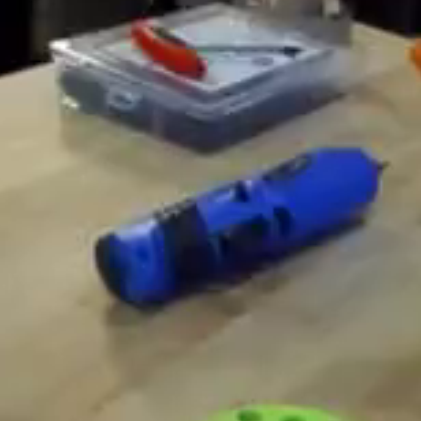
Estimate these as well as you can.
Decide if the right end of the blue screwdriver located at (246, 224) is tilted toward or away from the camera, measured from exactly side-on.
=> Away from the camera.
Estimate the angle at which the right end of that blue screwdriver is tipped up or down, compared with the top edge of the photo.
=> 24° up.
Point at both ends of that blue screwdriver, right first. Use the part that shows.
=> (381, 165) and (107, 285)
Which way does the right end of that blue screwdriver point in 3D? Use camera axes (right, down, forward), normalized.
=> x=0.73, y=-0.33, z=0.60
